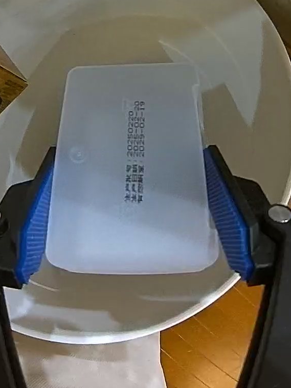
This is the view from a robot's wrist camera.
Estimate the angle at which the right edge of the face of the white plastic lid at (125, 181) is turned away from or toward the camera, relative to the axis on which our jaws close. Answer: 0°
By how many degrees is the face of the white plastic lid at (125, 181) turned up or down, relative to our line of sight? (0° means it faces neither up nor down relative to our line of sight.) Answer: Up by 17°
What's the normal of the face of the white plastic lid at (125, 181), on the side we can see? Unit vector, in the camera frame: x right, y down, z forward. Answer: (0.03, -0.25, -0.97)
